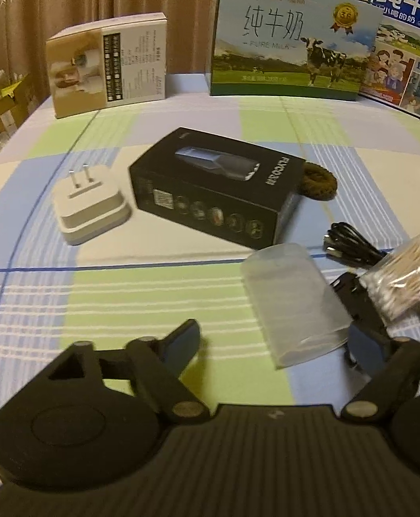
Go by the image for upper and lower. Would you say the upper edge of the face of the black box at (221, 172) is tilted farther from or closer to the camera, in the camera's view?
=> Farther
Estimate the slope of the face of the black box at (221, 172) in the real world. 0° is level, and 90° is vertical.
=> 0°
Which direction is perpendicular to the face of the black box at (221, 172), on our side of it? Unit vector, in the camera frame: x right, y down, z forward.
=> x=-0.02, y=-0.61, z=-0.79
